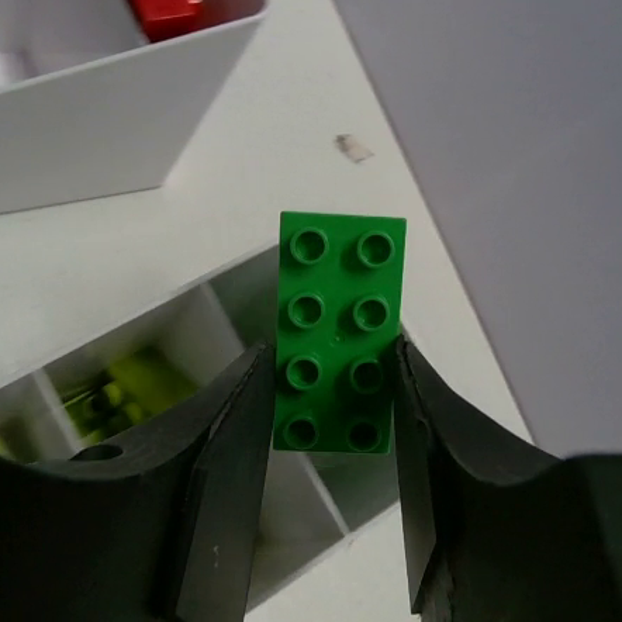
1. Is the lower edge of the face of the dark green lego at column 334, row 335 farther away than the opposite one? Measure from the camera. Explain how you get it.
Normal (right, down, forward): [-0.04, 0.10, -0.99]
Result: Yes.
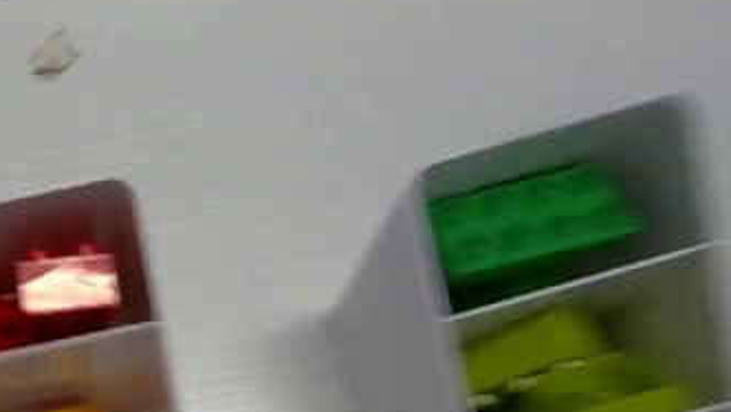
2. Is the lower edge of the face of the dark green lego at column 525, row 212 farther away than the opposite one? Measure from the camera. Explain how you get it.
Normal (right, down, forward): [0.22, -0.56, -0.80]
Result: No.
